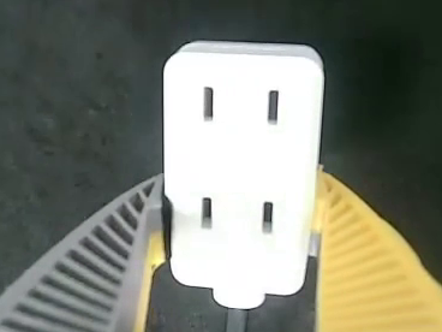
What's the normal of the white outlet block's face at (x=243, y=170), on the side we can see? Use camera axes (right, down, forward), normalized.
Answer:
[-0.12, 0.32, -0.94]
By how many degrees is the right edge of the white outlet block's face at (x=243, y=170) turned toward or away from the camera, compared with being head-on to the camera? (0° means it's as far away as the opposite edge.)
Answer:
Toward the camera by 5°.
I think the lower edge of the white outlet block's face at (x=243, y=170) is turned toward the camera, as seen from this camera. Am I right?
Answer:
No.
